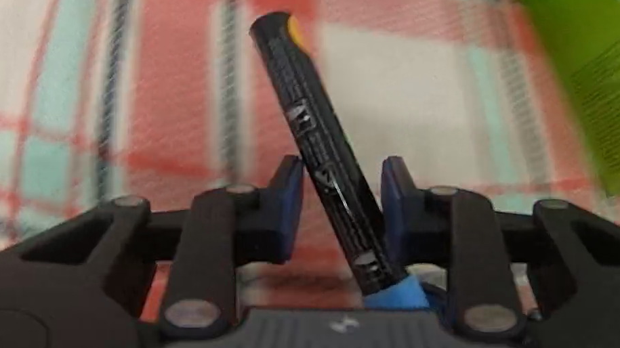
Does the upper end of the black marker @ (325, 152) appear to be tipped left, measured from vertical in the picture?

yes

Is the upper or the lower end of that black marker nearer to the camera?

the lower end

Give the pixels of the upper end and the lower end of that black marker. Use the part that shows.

(266, 14) and (387, 289)

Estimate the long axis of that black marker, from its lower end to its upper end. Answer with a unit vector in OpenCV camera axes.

[-0.39, -0.91, 0.13]

